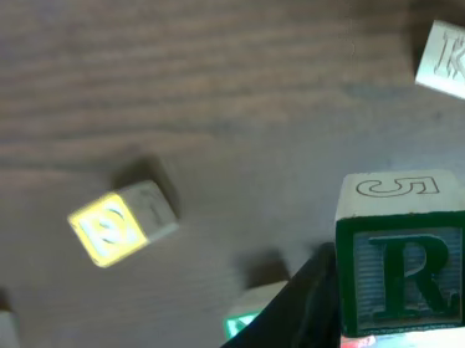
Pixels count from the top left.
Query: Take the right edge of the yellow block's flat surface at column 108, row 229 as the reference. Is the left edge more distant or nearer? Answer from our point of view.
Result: More distant
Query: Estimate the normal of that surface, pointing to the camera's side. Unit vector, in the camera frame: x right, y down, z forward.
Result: [-0.39, 0.19, -0.90]
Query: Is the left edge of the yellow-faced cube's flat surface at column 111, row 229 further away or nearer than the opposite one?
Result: Further away
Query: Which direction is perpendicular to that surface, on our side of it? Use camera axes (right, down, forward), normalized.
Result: [-0.39, 0.19, -0.90]
